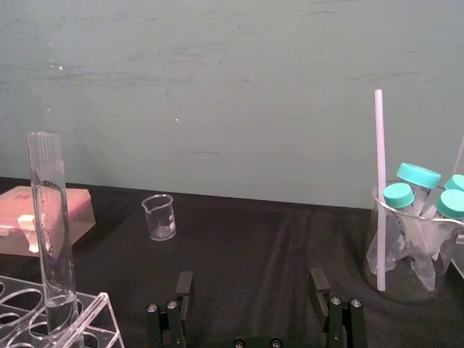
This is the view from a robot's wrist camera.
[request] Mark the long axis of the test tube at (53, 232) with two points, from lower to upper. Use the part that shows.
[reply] (65, 339) and (42, 132)
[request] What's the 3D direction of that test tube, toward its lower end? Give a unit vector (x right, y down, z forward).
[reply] x=0.01, y=0.99, z=0.14
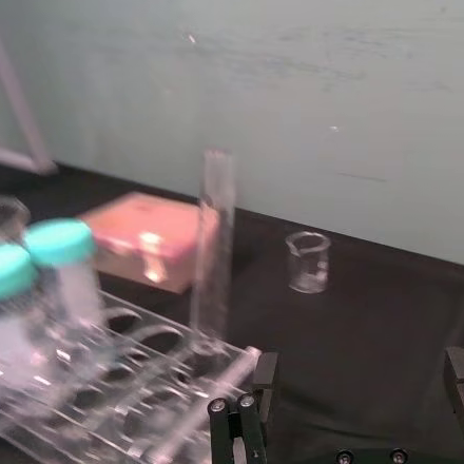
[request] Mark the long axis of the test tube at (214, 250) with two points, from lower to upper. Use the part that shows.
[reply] (207, 353) and (222, 150)
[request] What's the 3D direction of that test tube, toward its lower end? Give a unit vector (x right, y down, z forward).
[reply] x=-0.07, y=0.96, z=0.27
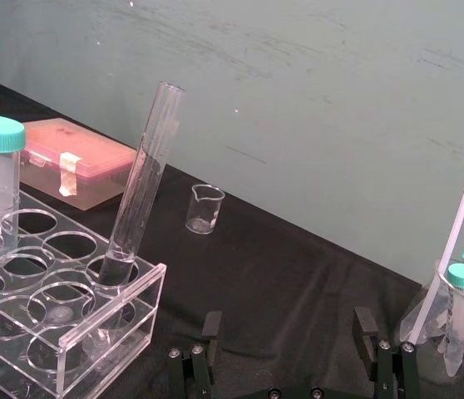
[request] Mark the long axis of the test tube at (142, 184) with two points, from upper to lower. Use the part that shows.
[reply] (174, 85) and (110, 286)
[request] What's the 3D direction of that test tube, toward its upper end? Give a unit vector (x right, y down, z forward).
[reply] x=0.34, y=-0.92, z=-0.19
